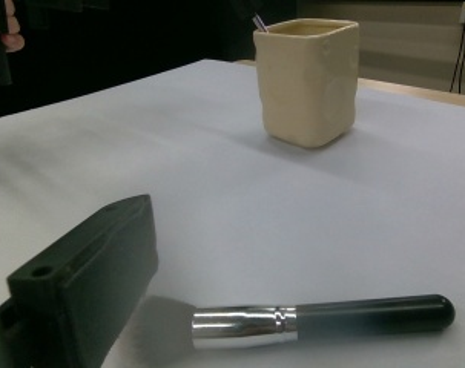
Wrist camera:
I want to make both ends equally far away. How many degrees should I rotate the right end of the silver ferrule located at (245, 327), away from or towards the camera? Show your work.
Ends: right (296, 325); left (192, 330)
Axis, left to right (right, down, forward): x=0.99, y=-0.04, z=-0.14
Result: Turn it 6° away from the camera.
